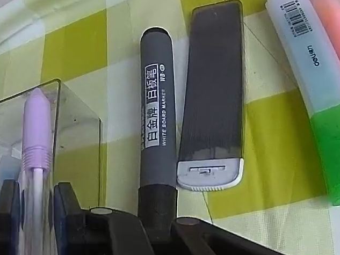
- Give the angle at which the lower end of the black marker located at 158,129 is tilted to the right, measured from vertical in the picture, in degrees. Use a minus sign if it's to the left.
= 0
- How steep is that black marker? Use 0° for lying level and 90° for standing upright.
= 0°
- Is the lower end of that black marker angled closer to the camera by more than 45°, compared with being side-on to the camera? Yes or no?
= No
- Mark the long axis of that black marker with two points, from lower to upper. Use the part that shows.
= 156,232 and 155,27
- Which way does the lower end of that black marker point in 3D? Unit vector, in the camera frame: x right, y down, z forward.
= [0.02, 0.88, -0.47]
